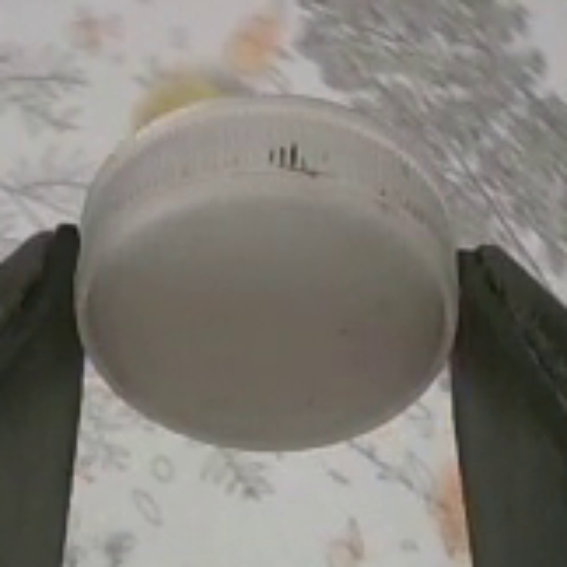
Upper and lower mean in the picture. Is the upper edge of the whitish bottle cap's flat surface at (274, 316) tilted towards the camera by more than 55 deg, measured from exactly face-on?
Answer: No
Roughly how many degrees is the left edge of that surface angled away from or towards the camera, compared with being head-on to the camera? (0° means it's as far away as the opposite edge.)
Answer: 1 deg away from the camera
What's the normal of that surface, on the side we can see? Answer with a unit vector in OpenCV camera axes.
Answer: (-0.01, 0.64, -0.77)
